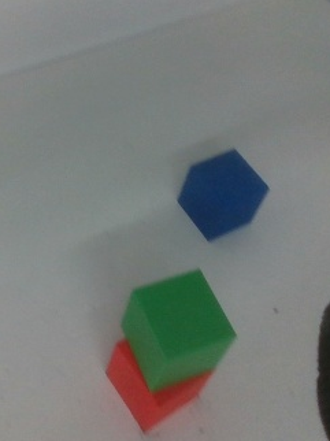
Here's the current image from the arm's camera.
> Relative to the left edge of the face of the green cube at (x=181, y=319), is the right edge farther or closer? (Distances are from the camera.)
farther
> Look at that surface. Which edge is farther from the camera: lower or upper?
upper
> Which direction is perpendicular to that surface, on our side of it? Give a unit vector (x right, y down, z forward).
(0.16, -0.61, -0.78)
